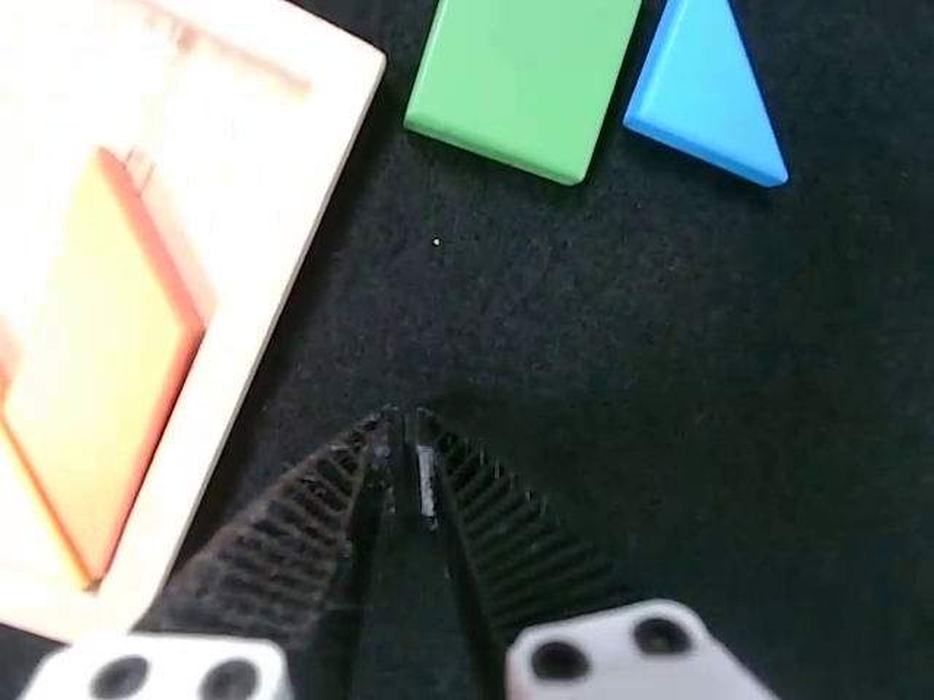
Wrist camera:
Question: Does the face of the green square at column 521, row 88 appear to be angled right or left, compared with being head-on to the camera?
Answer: right

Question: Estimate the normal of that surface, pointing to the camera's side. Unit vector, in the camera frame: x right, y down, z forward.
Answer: [0.17, 0.14, -0.98]

